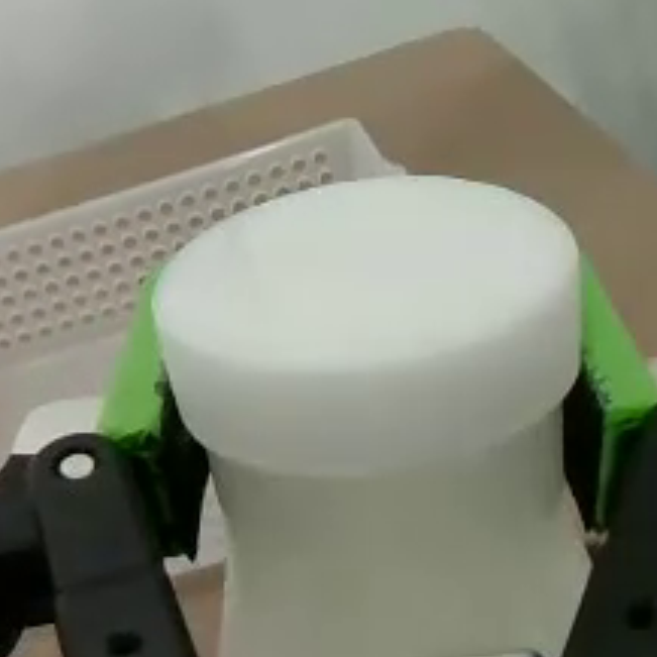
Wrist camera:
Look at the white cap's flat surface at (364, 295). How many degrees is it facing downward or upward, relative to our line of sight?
57 degrees upward
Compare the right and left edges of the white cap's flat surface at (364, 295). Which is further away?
the left edge
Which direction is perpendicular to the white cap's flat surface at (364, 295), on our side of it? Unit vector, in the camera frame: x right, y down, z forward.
x=-0.14, y=-0.81, z=-0.56
